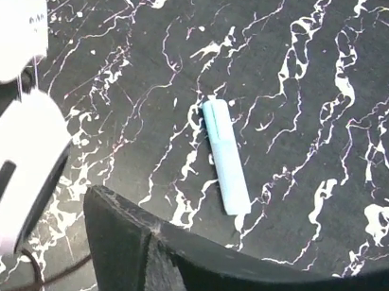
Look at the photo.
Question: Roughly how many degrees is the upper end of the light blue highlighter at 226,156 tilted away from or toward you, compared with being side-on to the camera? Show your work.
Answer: Ends: upper 213,99; lower 239,214
Axis, lower to upper (right, down, forward): x=-0.19, y=-0.98, z=0.10
Result: 4 degrees away

